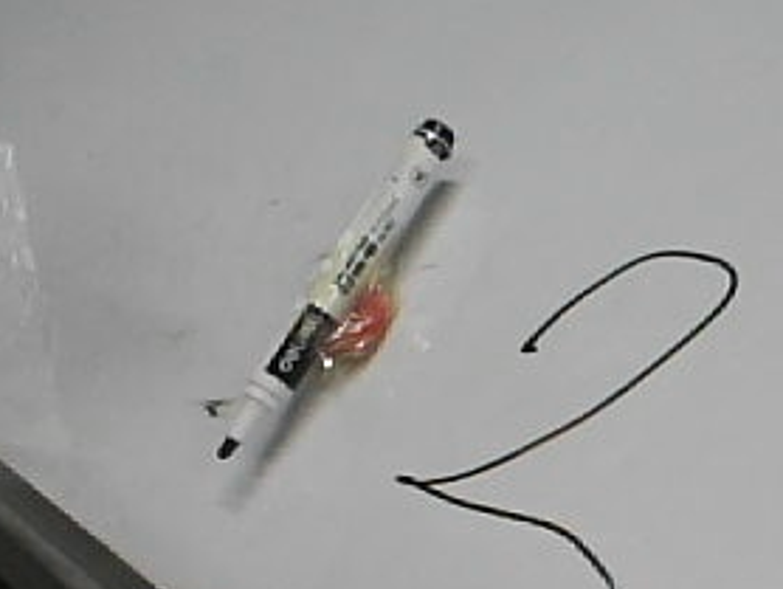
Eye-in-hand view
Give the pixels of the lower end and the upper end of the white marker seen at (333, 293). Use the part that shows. (222, 459) and (445, 125)
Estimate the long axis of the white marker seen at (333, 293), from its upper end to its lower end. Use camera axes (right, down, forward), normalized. x=-0.54, y=0.81, z=-0.25
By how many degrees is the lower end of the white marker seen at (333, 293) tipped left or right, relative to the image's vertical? left by 34°
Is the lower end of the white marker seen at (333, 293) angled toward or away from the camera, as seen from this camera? toward
